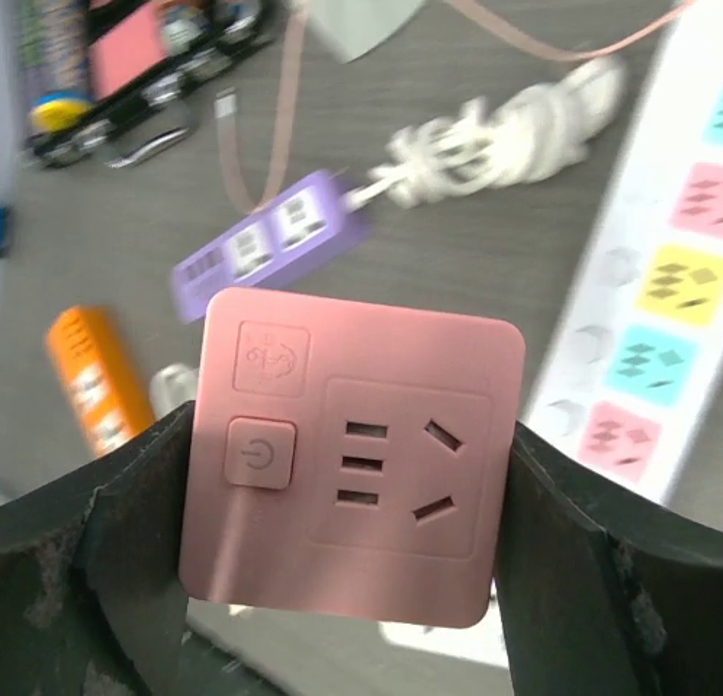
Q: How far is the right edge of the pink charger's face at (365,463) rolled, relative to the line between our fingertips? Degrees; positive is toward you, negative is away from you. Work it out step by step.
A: Normal (right, down, forward): [-0.01, 0.07, -1.00]
Line between the fingertips: [1.00, 0.01, 0.00]
Result: 1
